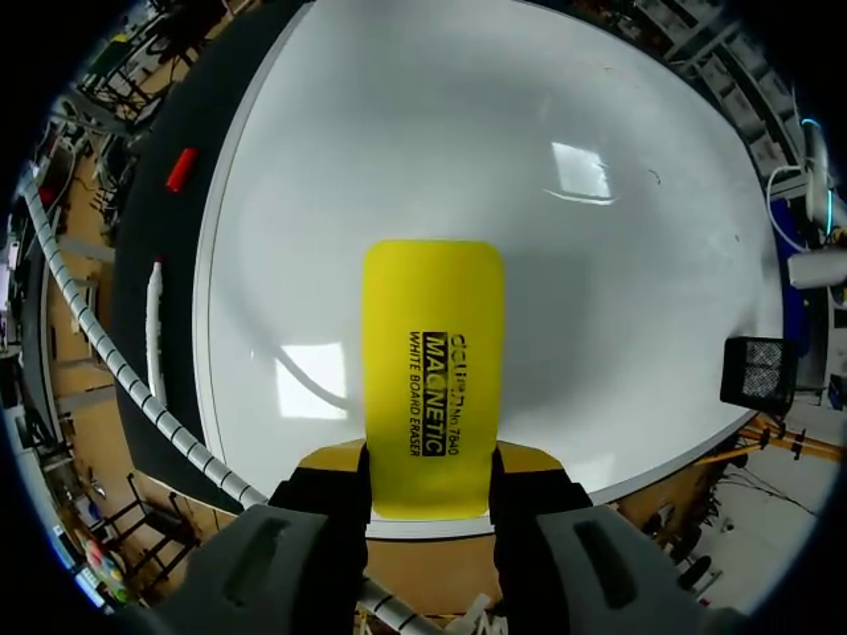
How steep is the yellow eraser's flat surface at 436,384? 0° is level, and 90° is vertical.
2 deg

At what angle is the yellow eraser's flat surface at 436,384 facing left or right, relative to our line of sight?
4 deg right

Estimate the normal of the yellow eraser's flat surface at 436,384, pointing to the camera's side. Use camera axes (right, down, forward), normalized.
[0.02, -0.01, -1.00]

